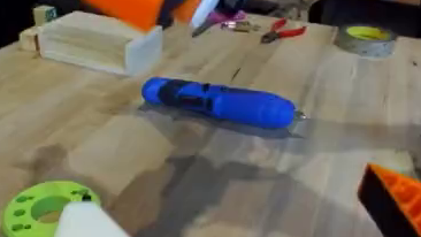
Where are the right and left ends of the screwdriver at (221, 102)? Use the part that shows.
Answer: (302, 118) and (142, 87)
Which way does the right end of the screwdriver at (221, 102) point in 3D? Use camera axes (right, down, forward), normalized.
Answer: (0.94, 0.20, -0.28)
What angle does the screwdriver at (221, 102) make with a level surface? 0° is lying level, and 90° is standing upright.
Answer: 2 degrees
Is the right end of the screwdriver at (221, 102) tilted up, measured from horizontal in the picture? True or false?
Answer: False
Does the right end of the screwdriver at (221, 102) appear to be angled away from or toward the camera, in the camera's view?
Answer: Toward the camera
